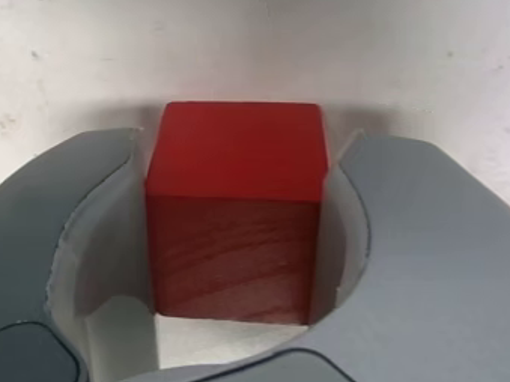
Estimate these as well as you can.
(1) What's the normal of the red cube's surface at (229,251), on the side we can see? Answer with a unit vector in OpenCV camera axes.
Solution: [0.00, 0.51, -0.86]
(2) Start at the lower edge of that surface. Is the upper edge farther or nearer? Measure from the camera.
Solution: nearer
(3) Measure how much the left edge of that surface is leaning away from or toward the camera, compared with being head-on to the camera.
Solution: 3 degrees away from the camera
